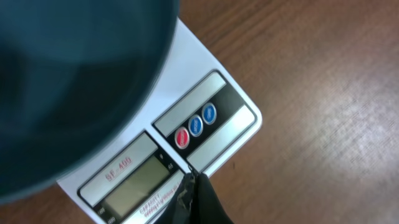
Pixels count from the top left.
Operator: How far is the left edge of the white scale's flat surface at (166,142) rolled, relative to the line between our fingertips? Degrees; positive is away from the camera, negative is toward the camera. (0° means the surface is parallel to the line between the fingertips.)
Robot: -7
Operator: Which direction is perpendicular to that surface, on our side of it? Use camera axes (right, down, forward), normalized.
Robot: x=0.13, y=-0.02, z=-0.99
